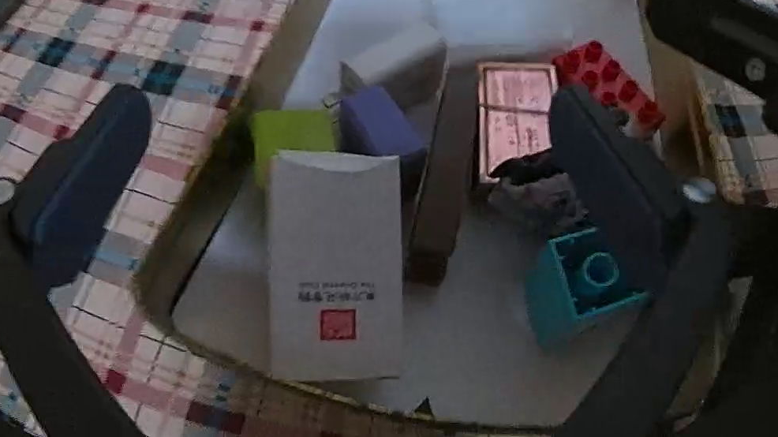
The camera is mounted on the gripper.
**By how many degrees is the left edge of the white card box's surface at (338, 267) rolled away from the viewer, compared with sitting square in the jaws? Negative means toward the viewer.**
-6

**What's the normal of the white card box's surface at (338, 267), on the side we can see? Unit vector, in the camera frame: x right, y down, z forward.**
x=0.21, y=0.07, z=-0.98

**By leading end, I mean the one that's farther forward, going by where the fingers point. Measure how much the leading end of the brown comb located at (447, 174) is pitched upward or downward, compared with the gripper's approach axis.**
15° upward

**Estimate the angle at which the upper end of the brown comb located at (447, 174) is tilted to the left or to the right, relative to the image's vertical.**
11° to the right

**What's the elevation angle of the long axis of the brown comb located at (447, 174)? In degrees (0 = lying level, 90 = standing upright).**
3°

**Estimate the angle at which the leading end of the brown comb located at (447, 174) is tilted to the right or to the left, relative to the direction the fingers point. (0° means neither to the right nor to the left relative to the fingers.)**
18° to the right

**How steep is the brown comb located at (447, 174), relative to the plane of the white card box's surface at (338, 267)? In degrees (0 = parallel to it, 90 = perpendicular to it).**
28°

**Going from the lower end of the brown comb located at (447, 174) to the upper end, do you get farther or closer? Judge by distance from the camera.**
Farther

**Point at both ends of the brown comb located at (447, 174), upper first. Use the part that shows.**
(467, 62) and (422, 284)

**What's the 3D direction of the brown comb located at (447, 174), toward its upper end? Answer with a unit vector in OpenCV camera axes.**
x=0.23, y=-0.85, z=0.47

